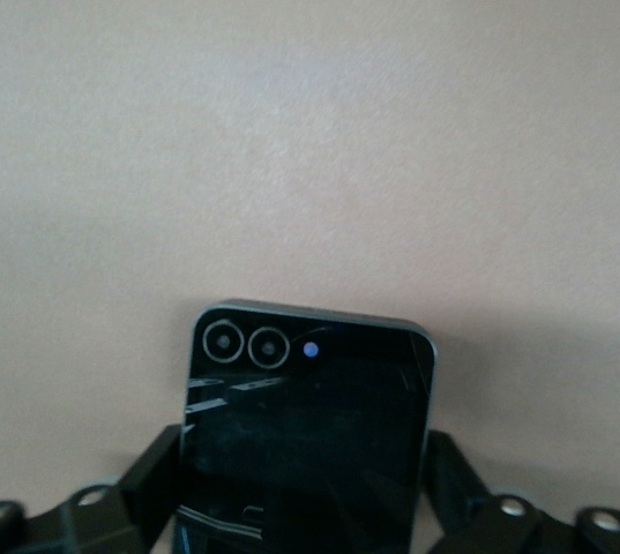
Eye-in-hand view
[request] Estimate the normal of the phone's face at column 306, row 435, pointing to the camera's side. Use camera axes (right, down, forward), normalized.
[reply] [-0.12, 0.03, -0.99]
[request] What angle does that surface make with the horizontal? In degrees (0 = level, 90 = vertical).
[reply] 1 degree
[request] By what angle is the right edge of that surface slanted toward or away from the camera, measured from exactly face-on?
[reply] 7 degrees toward
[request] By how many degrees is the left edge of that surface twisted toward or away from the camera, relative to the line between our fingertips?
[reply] 3 degrees away
